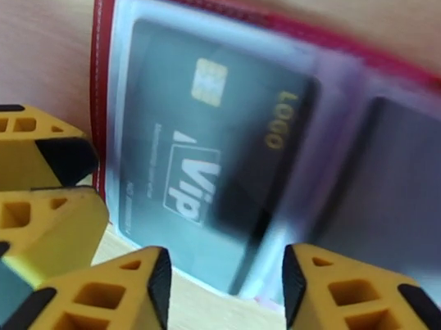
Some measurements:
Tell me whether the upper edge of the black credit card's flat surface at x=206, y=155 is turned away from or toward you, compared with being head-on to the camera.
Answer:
Toward
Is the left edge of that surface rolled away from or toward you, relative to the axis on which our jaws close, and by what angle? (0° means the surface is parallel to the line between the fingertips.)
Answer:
Away by 25 deg
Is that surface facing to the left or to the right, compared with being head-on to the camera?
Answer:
Left
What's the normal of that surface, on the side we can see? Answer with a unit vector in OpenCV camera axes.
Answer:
(-0.43, 0.43, -0.79)
